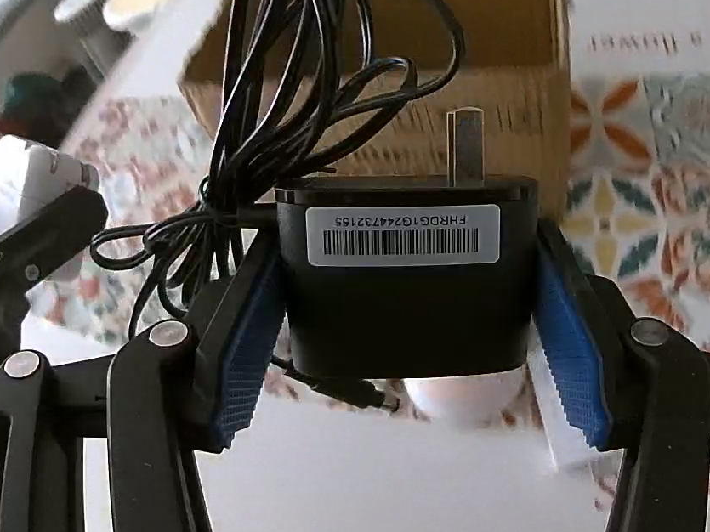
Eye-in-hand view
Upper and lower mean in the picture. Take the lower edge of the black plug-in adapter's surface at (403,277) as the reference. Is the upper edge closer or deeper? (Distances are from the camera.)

Closer

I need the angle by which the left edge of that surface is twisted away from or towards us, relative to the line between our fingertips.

1 degree towards us

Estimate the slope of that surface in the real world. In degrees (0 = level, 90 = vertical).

48 degrees

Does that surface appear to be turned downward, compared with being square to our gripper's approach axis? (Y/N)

N

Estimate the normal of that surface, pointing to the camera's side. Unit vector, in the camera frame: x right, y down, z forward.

x=-0.09, y=0.33, z=-0.94

